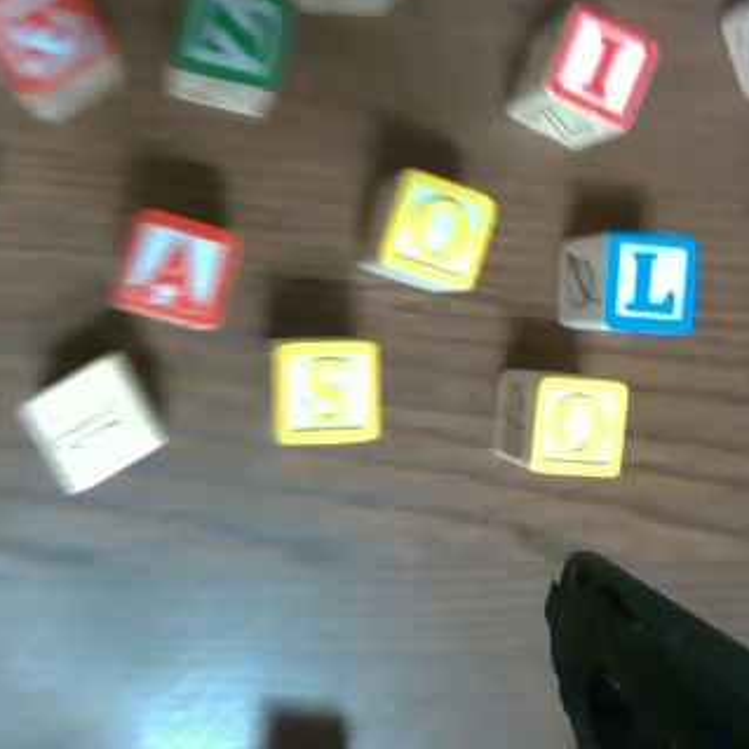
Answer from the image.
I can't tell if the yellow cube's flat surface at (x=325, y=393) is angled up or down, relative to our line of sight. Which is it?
down
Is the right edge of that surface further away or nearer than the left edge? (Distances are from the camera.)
further away
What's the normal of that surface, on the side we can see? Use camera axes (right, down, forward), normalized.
[0.26, 0.12, -0.96]
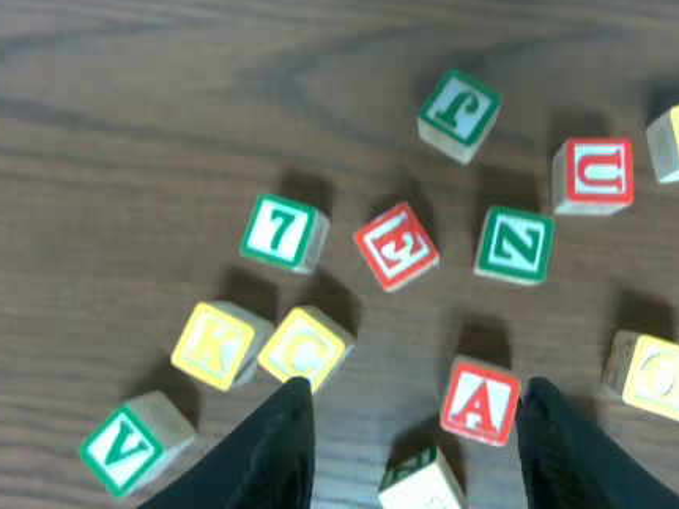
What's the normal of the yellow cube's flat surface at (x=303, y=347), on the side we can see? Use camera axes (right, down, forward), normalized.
[-0.18, -0.08, -0.98]
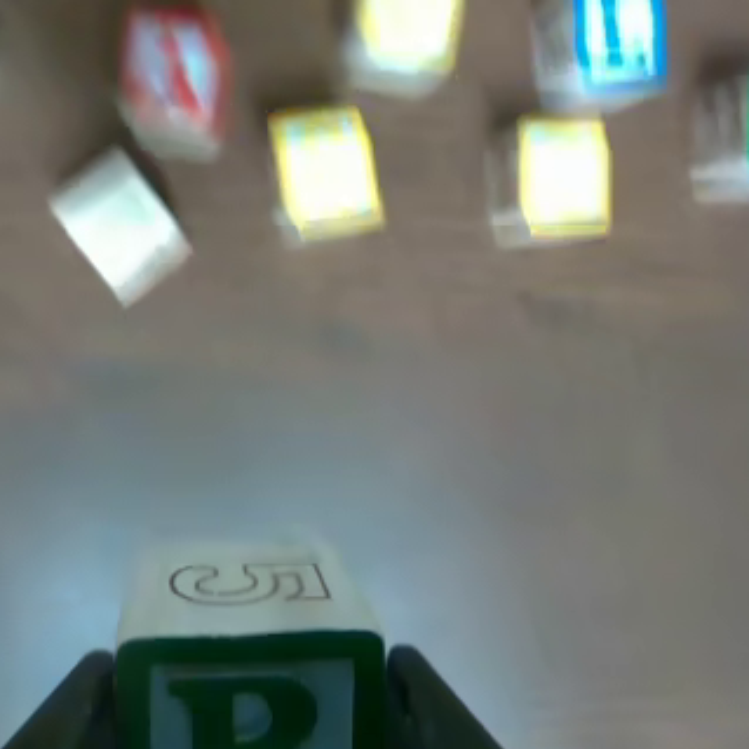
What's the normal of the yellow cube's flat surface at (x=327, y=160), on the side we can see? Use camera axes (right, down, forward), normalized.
[0.25, 0.13, -0.96]
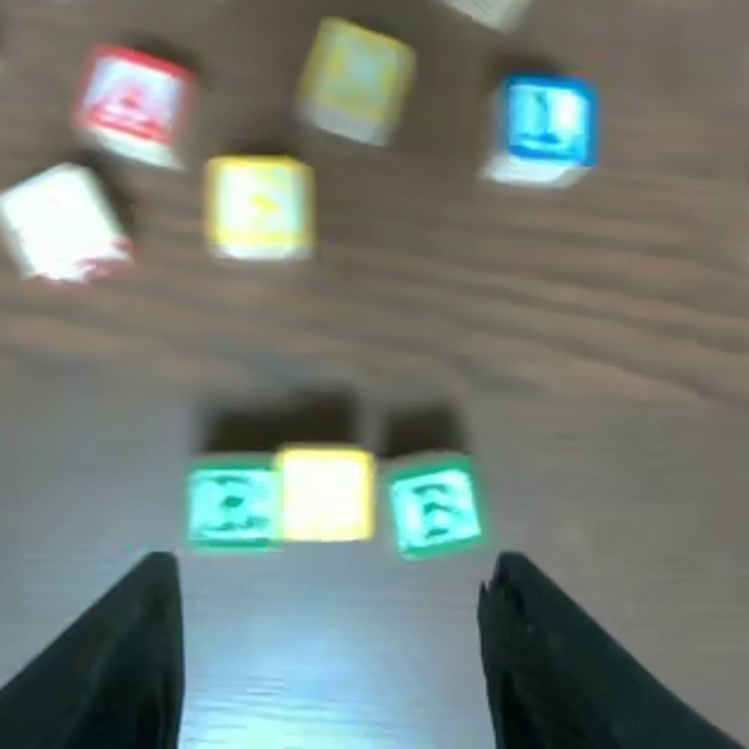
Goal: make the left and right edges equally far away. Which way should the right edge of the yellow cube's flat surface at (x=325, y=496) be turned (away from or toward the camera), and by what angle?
turn it toward the camera by 4°
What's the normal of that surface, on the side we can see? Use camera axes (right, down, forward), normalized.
[0.14, -0.03, -0.99]
